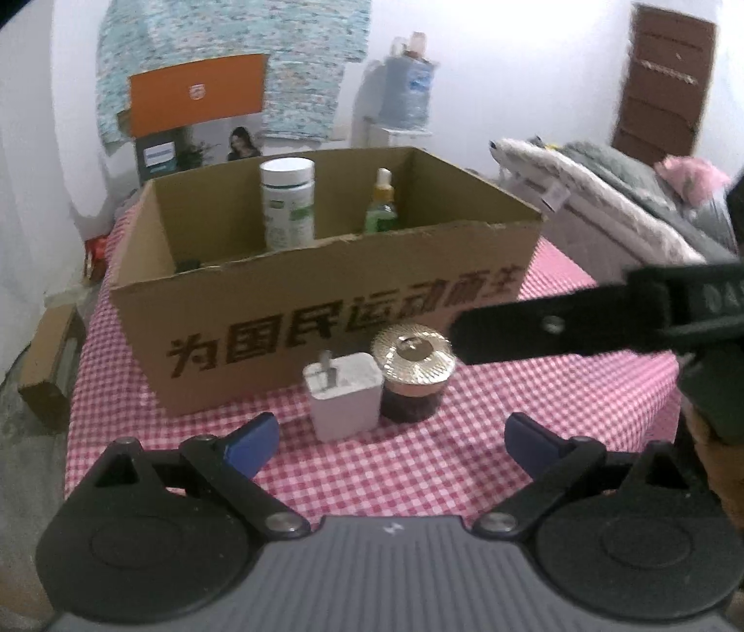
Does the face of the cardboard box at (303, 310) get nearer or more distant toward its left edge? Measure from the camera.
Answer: Nearer.
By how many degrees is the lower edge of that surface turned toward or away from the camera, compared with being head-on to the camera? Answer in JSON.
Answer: {"direction": "away", "degrees": 39}
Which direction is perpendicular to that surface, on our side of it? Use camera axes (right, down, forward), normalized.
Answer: (0.41, 0.61, -0.68)
